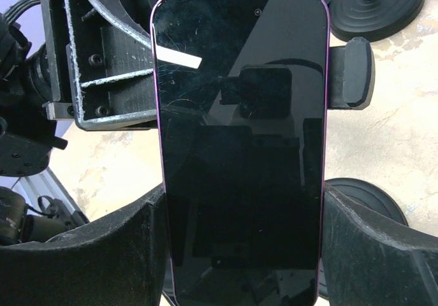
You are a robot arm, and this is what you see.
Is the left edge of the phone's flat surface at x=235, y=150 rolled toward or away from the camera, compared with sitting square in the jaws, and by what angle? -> Away by 2 degrees.
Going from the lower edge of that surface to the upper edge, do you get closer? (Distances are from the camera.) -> Yes.
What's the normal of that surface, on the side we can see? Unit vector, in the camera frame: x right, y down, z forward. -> [-0.13, 0.18, -0.97]
